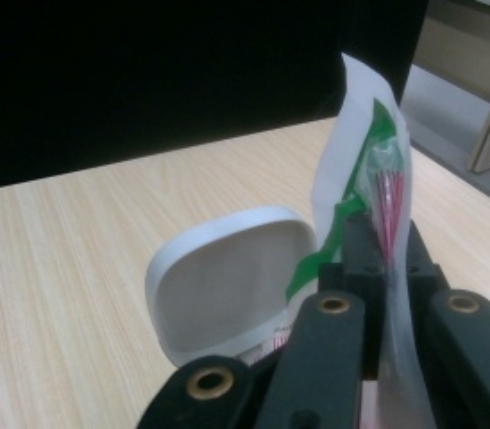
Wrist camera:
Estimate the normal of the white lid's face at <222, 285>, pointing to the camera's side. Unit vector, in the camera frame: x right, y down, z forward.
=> (0.47, 0.57, -0.67)
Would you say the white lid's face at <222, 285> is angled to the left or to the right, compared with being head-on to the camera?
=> To the right
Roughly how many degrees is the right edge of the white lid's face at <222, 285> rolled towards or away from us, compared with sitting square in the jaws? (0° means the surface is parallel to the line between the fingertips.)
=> Away from us by 38 degrees
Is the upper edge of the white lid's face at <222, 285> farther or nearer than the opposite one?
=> Nearer
